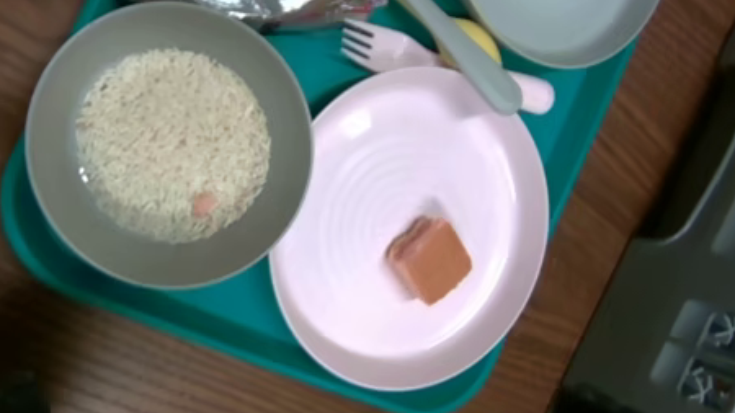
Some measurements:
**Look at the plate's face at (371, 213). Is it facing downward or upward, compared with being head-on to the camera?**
down

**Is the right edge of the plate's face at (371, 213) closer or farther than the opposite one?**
farther

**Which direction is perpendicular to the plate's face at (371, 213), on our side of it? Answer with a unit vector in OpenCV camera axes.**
[0.47, 0.12, -0.88]

